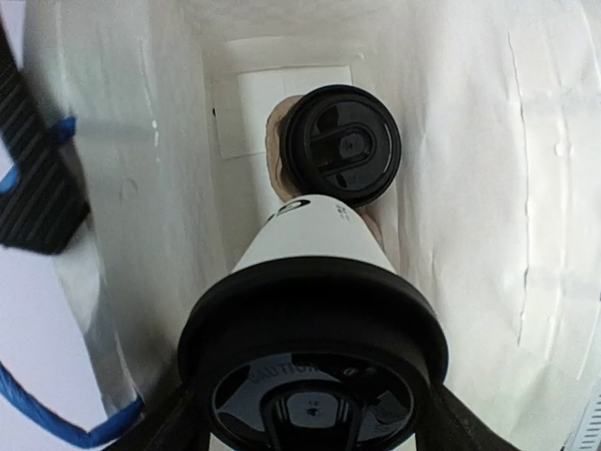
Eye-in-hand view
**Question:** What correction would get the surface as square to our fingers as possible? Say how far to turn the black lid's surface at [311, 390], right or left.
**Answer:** Turn it right by 1 deg.

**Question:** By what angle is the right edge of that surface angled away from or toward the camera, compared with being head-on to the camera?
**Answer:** Toward the camera by 1 deg.

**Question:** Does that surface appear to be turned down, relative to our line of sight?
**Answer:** Yes.

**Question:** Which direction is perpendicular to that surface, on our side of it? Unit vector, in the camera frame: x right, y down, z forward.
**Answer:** [-0.04, 0.35, -0.94]

